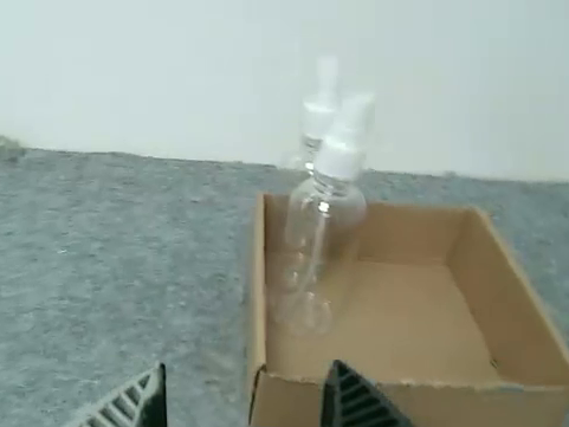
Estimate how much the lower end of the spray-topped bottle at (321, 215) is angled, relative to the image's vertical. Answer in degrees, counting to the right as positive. -17
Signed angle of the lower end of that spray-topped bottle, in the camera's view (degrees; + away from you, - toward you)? 44
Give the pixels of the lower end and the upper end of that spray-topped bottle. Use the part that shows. (287, 328) and (359, 92)
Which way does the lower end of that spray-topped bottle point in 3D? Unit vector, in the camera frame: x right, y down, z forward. x=-0.16, y=0.72, z=0.68
